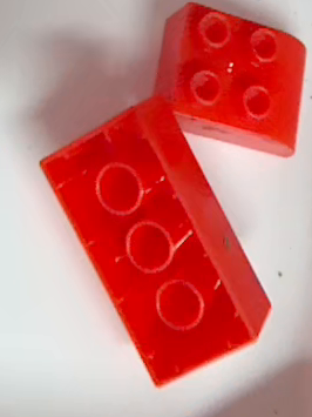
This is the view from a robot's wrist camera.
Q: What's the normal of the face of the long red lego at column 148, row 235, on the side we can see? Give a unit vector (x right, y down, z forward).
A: x=-0.14, y=-0.07, z=-0.99
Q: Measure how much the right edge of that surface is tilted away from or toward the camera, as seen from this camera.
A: 8° toward
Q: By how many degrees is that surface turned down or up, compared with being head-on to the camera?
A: 2° up
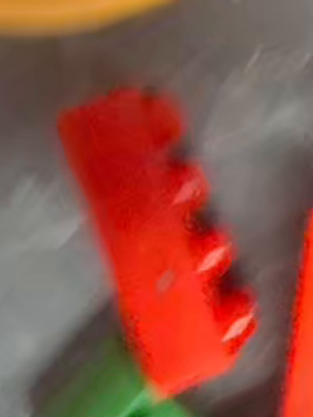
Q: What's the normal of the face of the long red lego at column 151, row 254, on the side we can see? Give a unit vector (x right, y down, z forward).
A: x=-0.18, y=0.05, z=-0.98
